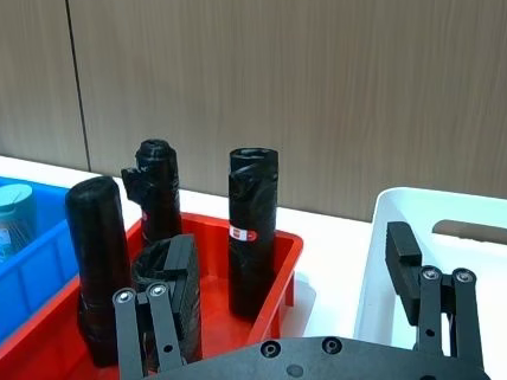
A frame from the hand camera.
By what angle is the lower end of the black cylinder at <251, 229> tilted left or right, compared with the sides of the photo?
2 deg left

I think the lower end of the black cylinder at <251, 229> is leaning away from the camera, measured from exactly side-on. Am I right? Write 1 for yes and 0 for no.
1

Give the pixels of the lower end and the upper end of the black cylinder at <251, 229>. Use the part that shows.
<248, 317> and <255, 148>

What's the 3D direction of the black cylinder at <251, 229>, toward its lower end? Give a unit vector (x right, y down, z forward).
(-0.04, 0.93, 0.37)

